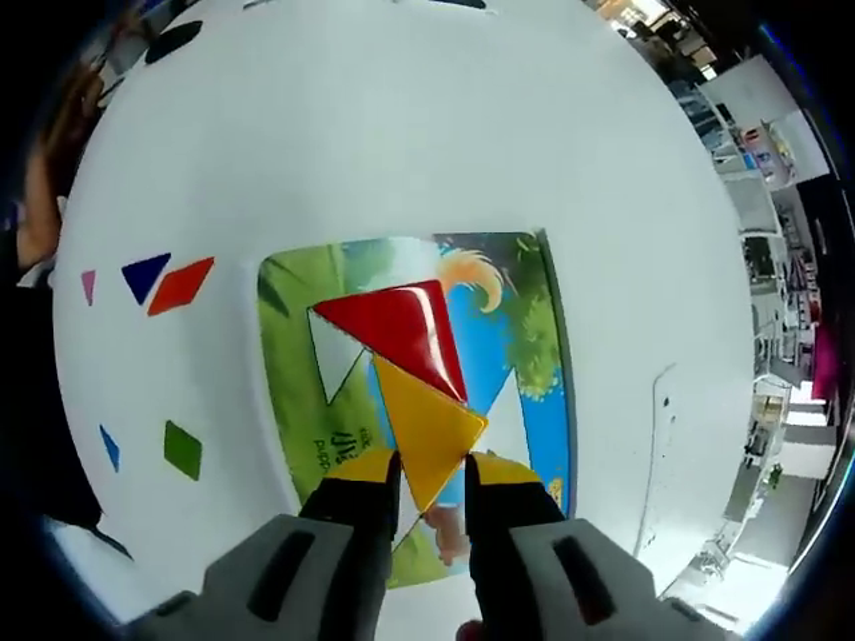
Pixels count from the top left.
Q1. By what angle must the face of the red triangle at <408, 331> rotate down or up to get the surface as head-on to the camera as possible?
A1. Turn it 4 deg down

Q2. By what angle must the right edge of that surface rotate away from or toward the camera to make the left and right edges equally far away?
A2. Turn it 8 deg toward the camera

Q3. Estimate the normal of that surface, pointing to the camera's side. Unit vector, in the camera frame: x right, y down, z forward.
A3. (0.20, -0.10, -0.97)

